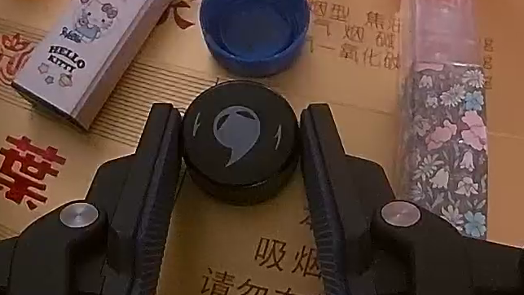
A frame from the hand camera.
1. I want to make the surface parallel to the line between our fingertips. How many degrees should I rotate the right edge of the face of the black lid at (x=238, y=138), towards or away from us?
turn it away from us by 3 degrees
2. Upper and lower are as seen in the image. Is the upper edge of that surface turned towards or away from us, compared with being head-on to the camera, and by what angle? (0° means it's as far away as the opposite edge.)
away from us by 19 degrees
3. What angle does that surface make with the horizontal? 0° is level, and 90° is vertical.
4 degrees
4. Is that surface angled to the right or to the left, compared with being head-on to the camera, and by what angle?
to the left by 4 degrees
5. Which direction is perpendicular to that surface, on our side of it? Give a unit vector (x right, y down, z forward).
x=-0.02, y=-0.30, z=-0.95
